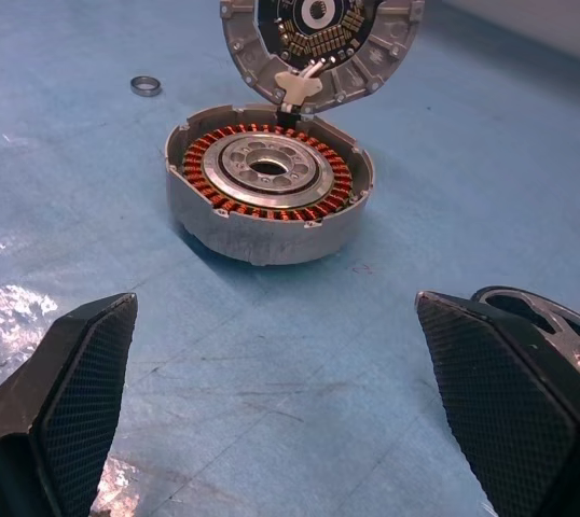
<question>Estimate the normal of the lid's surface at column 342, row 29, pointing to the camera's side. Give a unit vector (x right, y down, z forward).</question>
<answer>x=-0.08, y=0.35, z=-0.93</answer>
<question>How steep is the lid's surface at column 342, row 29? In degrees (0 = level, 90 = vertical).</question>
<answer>66 deg.</answer>
